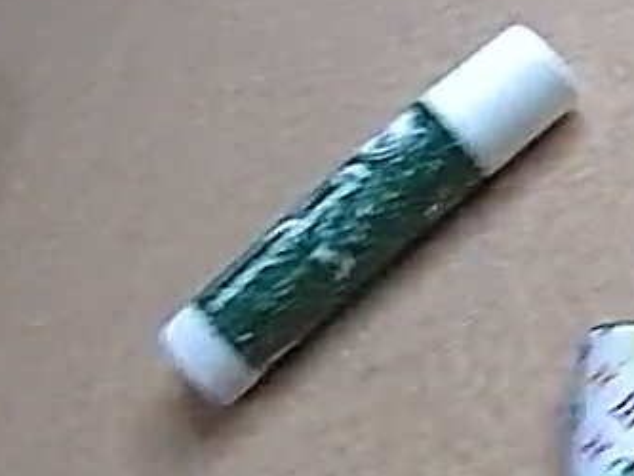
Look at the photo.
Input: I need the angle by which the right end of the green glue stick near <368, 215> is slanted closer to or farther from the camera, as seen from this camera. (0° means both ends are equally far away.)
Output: 0 degrees
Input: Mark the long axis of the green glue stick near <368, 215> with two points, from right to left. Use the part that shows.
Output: <560, 55> and <184, 383>
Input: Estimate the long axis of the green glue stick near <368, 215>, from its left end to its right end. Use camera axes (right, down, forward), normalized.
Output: [0.75, -0.66, -0.05]
